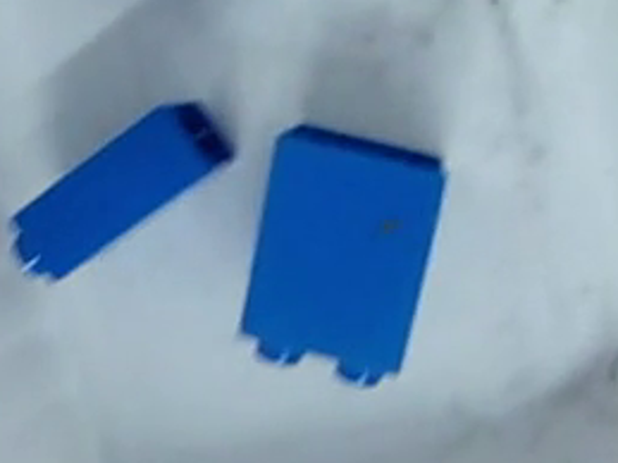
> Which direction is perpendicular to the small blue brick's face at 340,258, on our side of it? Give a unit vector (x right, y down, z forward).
(-0.07, 0.16, -0.99)
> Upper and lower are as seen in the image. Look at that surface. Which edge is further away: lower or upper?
the lower edge
